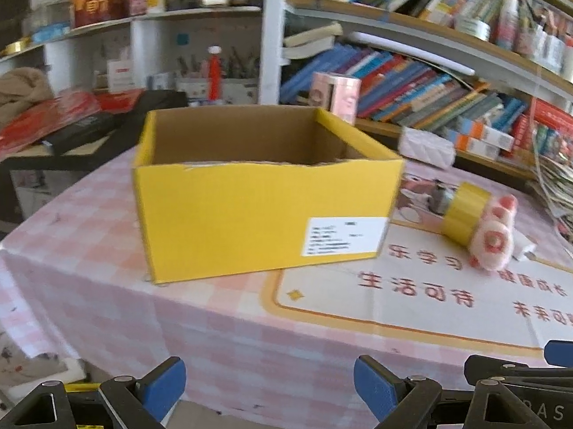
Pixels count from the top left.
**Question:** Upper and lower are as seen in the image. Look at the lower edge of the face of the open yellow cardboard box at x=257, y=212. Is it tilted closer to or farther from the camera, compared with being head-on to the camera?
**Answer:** Farther.

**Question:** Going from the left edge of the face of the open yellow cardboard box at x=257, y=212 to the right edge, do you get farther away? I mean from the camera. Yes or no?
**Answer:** Yes.

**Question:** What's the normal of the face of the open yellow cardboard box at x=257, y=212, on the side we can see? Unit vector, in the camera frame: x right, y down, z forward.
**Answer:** (0.31, 0.50, -0.81)

